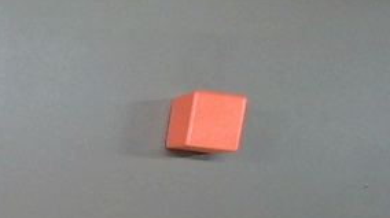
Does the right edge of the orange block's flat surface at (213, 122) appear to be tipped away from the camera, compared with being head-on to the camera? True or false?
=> True.
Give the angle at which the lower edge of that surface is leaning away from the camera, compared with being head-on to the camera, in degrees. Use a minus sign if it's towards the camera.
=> -1
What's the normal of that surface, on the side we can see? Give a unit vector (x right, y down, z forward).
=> (0.43, -0.04, -0.90)
